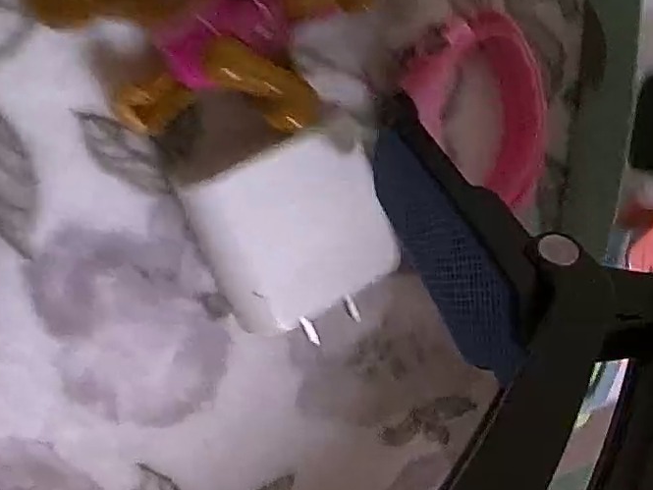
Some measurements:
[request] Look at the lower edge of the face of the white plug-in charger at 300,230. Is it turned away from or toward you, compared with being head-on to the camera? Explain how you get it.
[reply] Normal (right, down, forward): x=0.44, y=0.30, z=-0.85
Result: away from me
